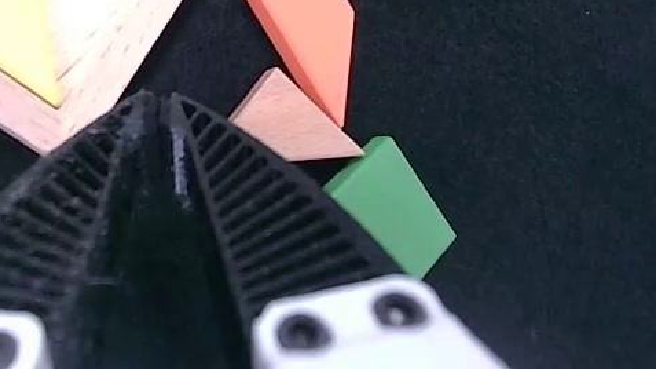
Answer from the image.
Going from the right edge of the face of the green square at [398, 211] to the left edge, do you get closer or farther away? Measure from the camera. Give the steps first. Normal (right, down, forward): (0.52, 0.00, -0.85)
Result: closer
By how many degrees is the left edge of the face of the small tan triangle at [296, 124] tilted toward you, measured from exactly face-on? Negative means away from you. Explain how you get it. Normal (right, down, forward): (0.49, -0.01, -0.87)
Result: 27
